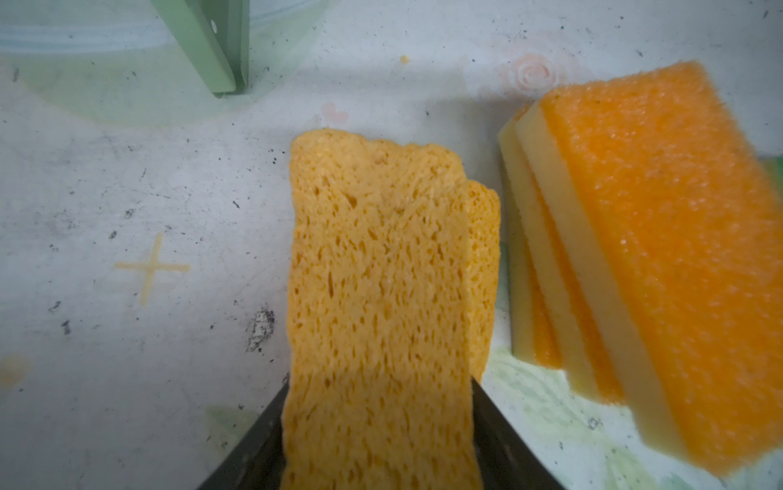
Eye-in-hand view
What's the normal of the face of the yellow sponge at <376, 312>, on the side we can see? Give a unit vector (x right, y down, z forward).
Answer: (0.07, -0.26, -0.96)
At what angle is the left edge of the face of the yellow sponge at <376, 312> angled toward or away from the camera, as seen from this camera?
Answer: toward by 1 degree
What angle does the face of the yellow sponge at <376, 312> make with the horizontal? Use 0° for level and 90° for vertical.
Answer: 3 degrees
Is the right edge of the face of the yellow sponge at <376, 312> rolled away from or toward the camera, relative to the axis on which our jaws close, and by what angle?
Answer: away by 2 degrees
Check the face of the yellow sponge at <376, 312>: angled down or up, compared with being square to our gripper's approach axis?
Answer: up
